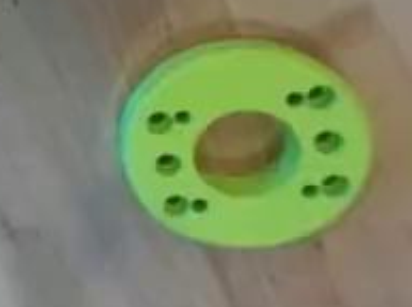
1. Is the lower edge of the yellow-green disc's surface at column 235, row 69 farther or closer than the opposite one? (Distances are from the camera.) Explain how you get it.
Normal (right, down, forward): x=0.22, y=0.38, z=-0.90
Result: Farther.
